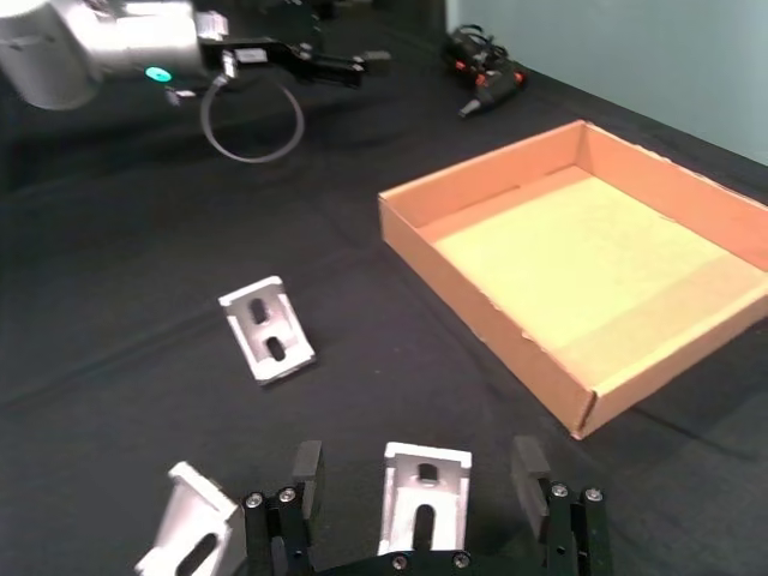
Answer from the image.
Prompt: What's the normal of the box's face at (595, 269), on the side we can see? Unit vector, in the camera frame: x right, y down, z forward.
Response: (-0.05, -0.71, -0.70)

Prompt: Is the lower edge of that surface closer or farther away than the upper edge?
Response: closer

